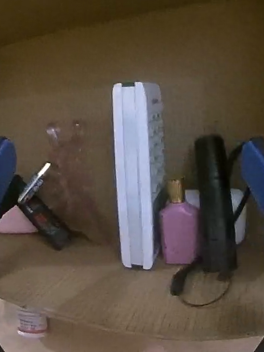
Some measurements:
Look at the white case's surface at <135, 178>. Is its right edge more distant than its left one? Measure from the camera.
no
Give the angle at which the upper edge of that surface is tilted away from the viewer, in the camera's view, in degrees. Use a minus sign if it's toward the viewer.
-17
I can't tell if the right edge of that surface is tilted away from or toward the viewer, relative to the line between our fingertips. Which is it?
toward the viewer
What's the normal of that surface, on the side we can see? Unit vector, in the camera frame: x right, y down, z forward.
(-0.29, 0.27, -0.92)
